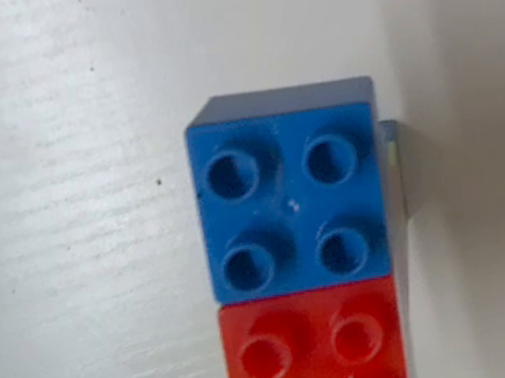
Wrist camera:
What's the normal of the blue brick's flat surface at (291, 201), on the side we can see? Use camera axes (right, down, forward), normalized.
(-0.16, 0.31, -0.94)
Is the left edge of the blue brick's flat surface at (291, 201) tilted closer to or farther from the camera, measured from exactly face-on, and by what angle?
7° farther from the camera
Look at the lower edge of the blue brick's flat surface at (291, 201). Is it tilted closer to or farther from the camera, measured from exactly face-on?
farther from the camera
